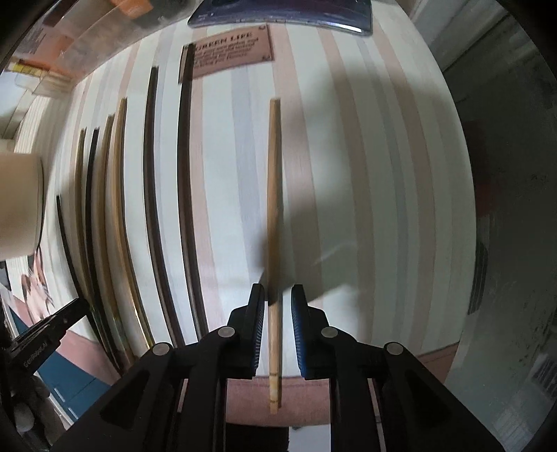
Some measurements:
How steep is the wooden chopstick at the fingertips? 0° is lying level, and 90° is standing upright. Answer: 1°
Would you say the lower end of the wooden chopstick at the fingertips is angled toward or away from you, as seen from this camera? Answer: away
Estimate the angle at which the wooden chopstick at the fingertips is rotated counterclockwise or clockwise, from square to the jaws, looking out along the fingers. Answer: 0°
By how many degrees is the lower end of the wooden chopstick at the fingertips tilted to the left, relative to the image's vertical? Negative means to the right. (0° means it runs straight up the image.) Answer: 0
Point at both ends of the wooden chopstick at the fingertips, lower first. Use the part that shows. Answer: (x=275, y=413) and (x=274, y=98)
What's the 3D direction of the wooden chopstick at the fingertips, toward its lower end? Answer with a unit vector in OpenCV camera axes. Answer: [0.00, 0.99, 0.12]
